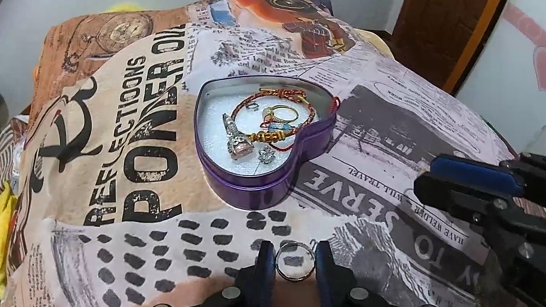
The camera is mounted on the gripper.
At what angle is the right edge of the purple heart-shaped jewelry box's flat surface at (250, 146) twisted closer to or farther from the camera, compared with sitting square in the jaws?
farther by 4°
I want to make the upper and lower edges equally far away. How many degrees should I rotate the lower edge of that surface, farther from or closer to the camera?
turn it farther from the camera by 47°
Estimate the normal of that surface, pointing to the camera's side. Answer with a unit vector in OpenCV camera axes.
(0.00, -0.71, -0.71)
